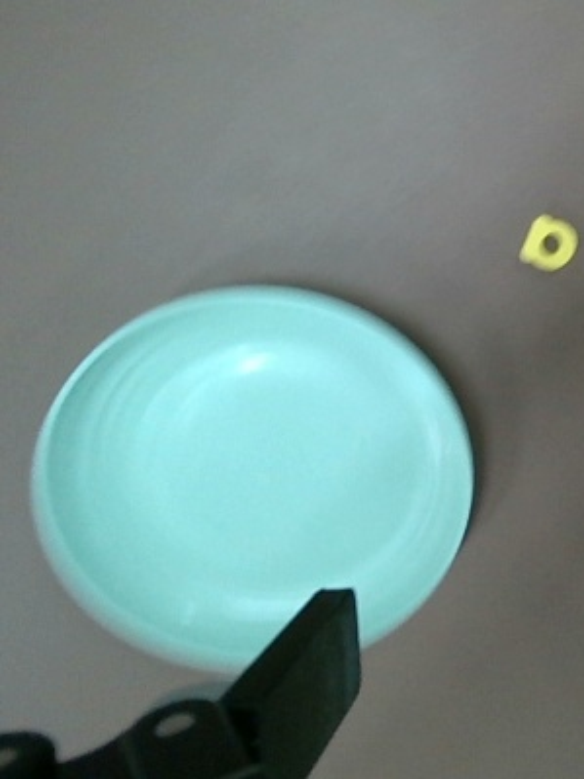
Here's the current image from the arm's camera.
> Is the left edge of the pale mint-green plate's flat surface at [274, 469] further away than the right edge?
yes
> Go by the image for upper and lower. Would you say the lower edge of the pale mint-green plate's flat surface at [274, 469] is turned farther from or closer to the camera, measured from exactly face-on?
farther
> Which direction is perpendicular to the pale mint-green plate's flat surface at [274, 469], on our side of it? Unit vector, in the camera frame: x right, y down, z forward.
(-0.21, 0.27, -0.94)
